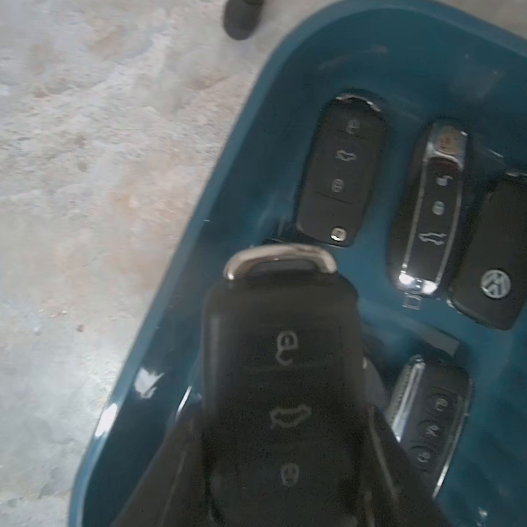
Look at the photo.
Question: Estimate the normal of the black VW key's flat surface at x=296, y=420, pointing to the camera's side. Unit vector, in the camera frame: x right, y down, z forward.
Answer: (-0.01, 0.17, -0.99)

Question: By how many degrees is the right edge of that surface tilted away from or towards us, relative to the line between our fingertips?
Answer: Away by 2°

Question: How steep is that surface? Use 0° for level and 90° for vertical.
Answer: 8°

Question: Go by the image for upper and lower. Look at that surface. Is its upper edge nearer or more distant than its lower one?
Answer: Nearer

